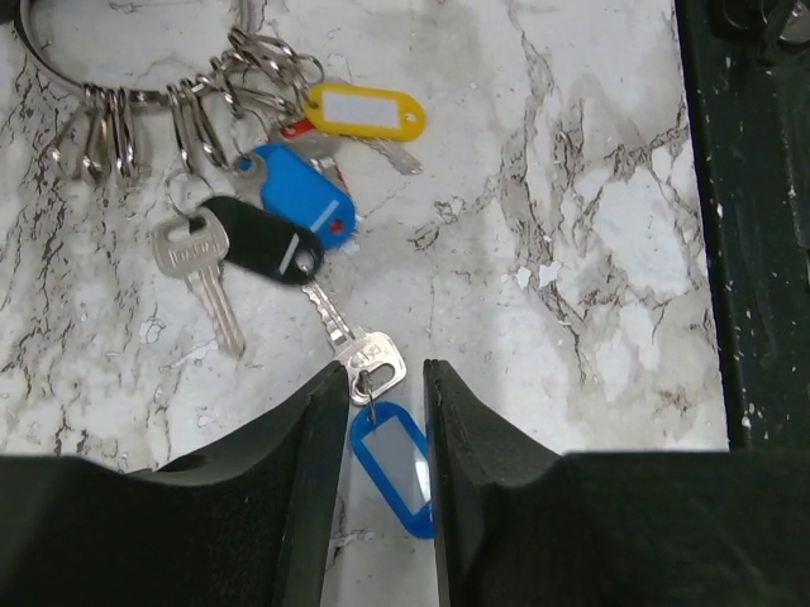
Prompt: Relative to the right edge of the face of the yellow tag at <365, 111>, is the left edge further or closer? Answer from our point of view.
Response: closer

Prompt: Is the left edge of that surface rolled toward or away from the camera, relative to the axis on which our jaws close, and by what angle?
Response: 14 degrees toward the camera

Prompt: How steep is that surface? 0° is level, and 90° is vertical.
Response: 5 degrees

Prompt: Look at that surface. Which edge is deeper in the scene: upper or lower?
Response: the upper edge

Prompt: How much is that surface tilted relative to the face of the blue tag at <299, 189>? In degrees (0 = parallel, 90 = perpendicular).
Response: 21 degrees

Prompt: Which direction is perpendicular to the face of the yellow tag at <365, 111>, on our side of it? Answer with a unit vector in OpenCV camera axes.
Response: (0.24, -0.21, -0.95)

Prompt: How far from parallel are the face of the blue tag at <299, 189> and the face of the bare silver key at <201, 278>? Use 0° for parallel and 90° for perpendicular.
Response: 15 degrees

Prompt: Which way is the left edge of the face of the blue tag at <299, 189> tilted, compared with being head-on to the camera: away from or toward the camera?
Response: away from the camera

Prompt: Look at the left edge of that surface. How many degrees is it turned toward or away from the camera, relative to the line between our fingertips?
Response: 7 degrees away from the camera

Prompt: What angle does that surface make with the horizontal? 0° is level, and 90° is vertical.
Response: 18 degrees

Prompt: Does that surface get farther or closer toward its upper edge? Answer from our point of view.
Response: farther

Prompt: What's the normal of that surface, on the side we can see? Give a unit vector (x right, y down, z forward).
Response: (-0.13, -0.18, -0.98)

